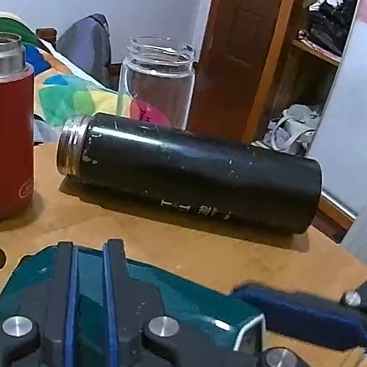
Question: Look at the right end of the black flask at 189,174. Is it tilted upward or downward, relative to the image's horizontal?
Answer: Down

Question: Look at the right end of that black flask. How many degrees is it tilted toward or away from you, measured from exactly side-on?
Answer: 4° away

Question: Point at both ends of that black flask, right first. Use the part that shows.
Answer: 318,206 and 58,142

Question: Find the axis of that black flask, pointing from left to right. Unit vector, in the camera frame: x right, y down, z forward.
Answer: x=0.97, y=0.24, z=0.06

